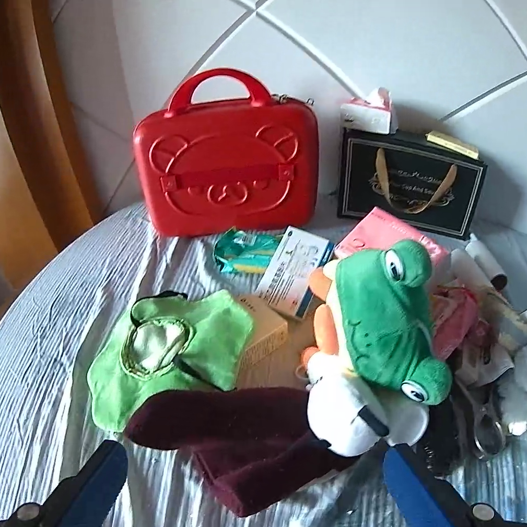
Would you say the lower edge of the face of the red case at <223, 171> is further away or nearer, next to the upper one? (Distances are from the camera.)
Further away
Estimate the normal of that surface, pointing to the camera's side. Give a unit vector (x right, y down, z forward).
x=0.05, y=0.56, z=-0.83
